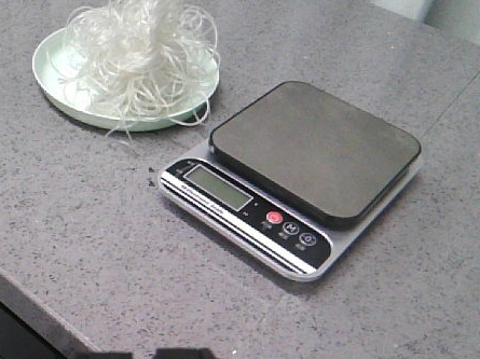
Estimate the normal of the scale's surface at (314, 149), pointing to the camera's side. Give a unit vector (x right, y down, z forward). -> x=0.21, y=-0.73, z=-0.65
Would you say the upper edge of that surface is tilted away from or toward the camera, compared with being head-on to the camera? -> away from the camera
